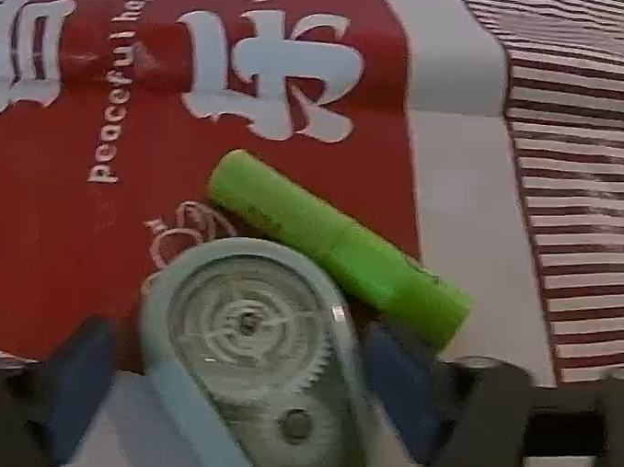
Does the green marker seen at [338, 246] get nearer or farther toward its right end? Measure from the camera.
nearer
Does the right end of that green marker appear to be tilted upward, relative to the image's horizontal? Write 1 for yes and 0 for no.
0
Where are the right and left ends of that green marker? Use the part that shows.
[458, 328] and [218, 164]
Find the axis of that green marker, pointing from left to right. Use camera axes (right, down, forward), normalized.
[0.81, 0.56, -0.20]
